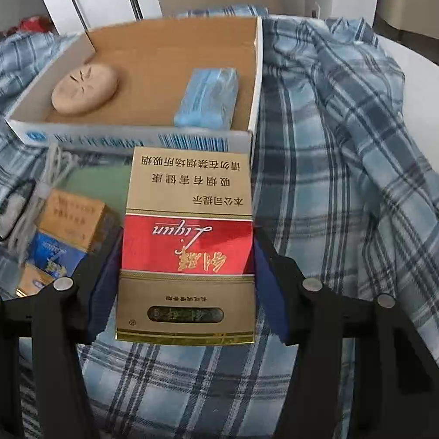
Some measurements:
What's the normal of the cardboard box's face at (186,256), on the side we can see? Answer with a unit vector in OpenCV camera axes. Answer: x=0.17, y=-0.25, z=-0.95
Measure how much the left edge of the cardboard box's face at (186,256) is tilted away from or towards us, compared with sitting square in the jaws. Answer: 3 degrees towards
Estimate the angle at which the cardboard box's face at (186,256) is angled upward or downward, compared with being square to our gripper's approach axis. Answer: 41 degrees up
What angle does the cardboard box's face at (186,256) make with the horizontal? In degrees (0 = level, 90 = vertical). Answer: 16 degrees
